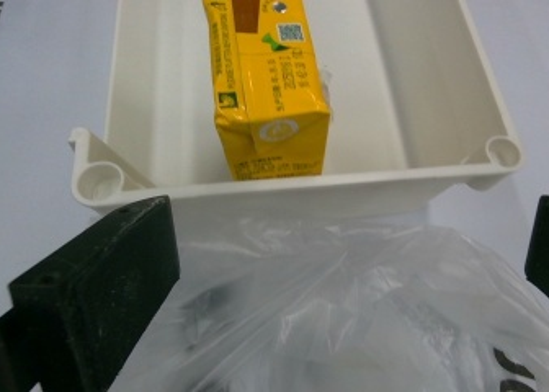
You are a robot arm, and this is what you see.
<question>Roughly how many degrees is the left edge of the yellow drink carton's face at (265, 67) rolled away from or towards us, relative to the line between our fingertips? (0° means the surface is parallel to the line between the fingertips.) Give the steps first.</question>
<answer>Normal (right, down, forward): x=-0.06, y=-0.37, z=-0.93
Line between the fingertips: x=0.99, y=0.01, z=-0.15
Result: Towards us by 4°</answer>
